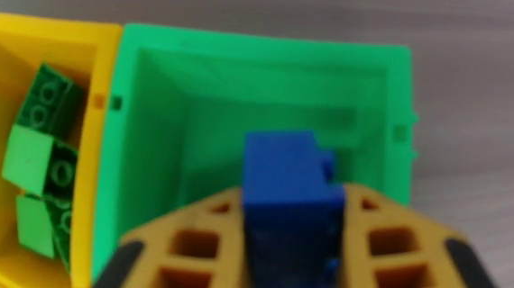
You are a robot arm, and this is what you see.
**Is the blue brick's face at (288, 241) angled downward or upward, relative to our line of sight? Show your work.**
Normal (right, down, forward): (0.03, 0.56, -0.83)
Result: downward

